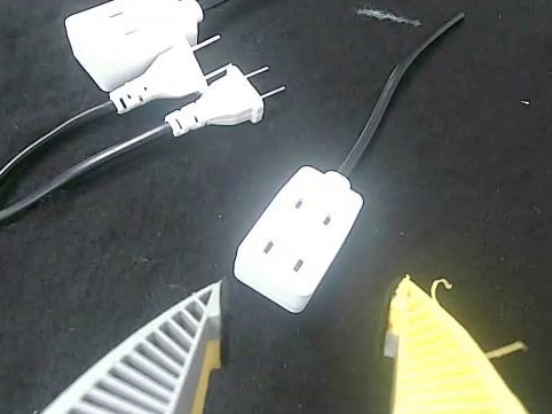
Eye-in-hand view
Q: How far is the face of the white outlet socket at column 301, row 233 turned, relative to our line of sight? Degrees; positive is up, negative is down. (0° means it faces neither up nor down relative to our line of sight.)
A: 27
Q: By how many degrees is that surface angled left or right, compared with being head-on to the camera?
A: right by 11°
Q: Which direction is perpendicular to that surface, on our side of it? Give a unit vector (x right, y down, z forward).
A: (0.13, -0.50, -0.86)
